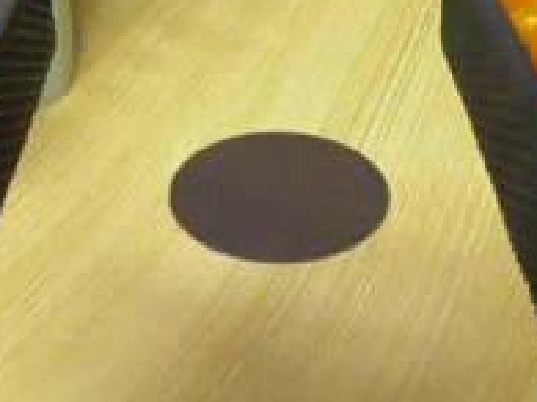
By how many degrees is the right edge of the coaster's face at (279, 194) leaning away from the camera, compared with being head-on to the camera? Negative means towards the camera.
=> 5
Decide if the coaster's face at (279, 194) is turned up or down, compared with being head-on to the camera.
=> Up.
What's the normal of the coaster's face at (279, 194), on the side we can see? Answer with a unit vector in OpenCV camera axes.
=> x=0.07, y=-0.57, z=-0.82
